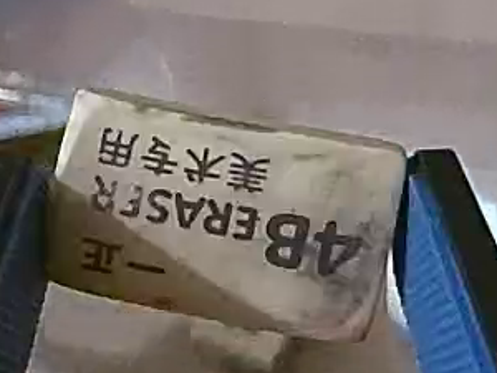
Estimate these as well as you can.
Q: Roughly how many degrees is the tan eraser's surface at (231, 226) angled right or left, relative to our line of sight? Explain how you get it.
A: Normal (right, down, forward): (0.03, -0.03, -1.00)
Result: 1° right
